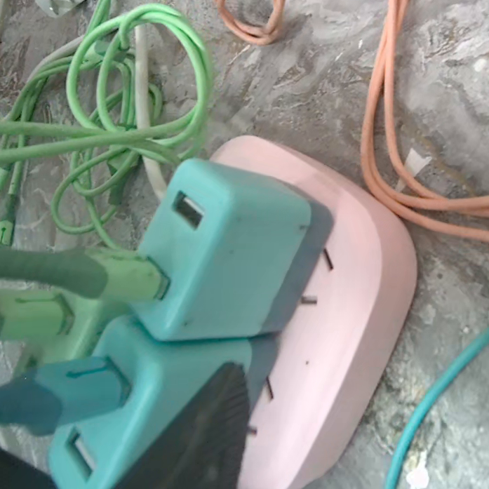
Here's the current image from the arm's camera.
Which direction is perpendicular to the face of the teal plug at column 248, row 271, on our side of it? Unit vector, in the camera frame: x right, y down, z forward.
[0.51, 0.49, -0.71]
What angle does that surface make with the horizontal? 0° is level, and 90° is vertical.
85 degrees
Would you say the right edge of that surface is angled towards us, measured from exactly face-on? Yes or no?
No
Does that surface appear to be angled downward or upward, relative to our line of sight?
Downward
